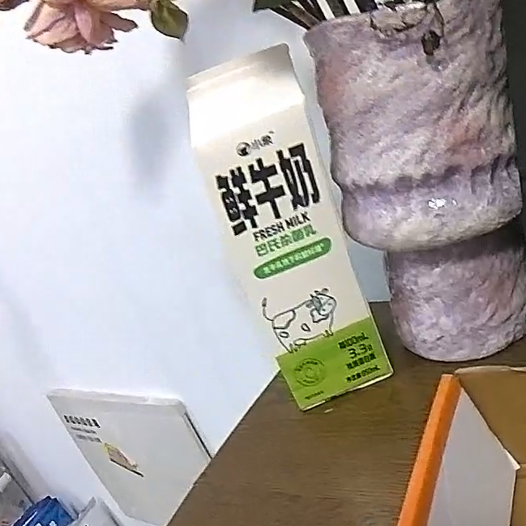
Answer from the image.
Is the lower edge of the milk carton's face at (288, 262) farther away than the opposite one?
Yes.
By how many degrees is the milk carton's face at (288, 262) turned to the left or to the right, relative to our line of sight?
2° to the right.
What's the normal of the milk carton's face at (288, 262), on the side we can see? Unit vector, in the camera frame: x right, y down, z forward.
x=0.00, y=0.32, z=-0.95
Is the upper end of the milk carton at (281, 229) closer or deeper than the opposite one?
Closer.
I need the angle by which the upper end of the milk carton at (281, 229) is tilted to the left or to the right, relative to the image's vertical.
18° to the left.
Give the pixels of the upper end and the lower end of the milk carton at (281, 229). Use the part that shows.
(235, 59) and (342, 398)
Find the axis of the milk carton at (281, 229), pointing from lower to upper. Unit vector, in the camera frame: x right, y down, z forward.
x=-0.35, y=-0.89, z=-0.28
